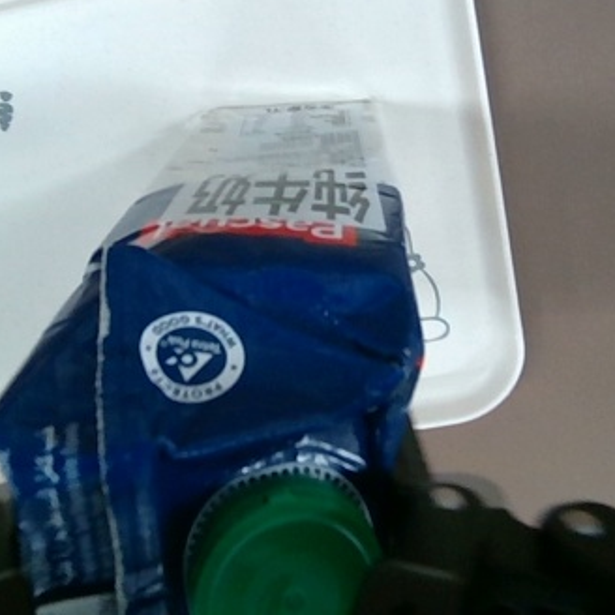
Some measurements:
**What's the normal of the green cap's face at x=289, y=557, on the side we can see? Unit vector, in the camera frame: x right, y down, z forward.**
[0.05, 0.06, -1.00]

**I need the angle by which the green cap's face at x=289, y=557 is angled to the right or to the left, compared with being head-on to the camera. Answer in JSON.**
{"direction": "right", "degrees": 2}

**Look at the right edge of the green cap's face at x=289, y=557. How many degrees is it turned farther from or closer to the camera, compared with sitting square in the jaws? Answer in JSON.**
{"direction": "farther", "degrees": 2}

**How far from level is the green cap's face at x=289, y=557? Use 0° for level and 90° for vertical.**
23°.

